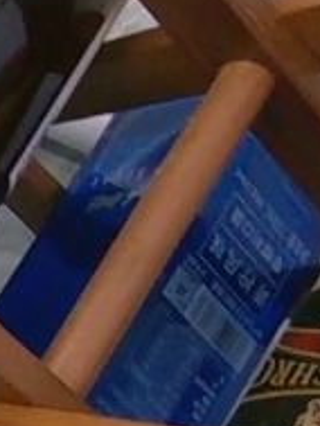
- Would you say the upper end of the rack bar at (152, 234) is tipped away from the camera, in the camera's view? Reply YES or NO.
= YES
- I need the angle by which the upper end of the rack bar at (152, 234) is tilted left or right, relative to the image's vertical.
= 31° right.
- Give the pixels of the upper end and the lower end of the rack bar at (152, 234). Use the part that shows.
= (254, 63) and (62, 383)
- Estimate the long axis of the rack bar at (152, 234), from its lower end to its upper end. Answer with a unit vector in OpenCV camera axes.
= [0.39, -0.76, 0.52]
